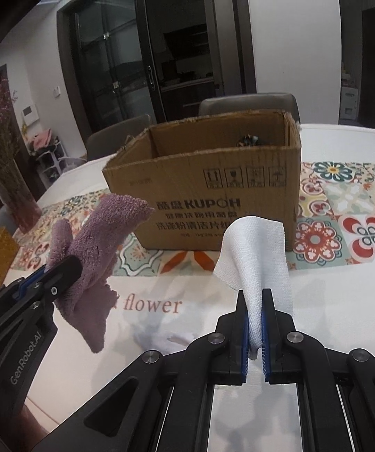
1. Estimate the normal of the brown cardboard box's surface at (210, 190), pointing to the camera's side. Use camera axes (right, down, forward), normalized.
x=-0.27, y=0.72, z=-0.64
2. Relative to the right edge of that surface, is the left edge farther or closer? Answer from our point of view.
farther
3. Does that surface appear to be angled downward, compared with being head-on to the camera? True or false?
true
